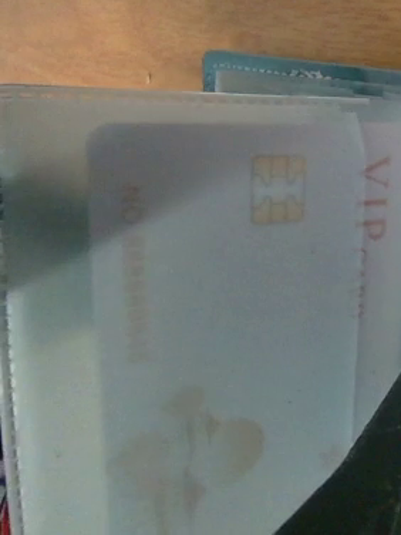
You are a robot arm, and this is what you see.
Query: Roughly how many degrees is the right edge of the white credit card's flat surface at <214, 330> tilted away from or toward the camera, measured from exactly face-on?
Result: 18 degrees away
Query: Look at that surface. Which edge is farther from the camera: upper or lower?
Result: Lower
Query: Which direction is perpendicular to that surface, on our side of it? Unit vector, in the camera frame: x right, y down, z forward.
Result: x=0.25, y=0.33, z=-0.91
